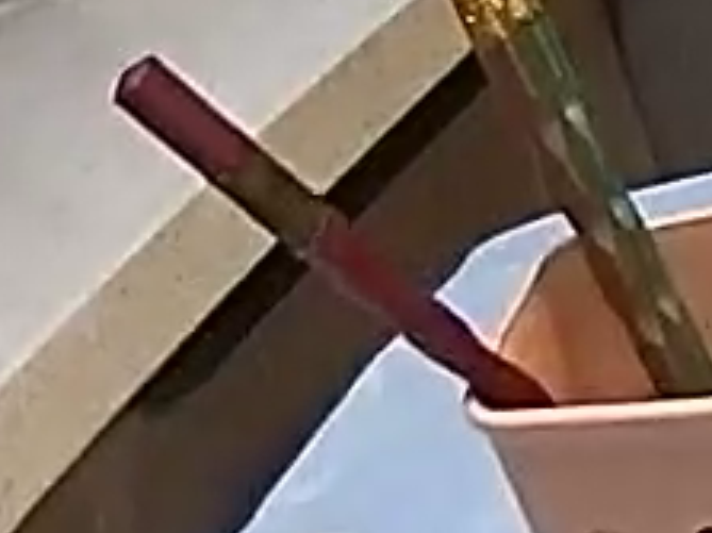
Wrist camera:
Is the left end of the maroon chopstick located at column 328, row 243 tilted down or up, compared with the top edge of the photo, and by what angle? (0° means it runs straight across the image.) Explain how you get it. Ends: left column 123, row 71; right column 538, row 413
Result: Up by 40°
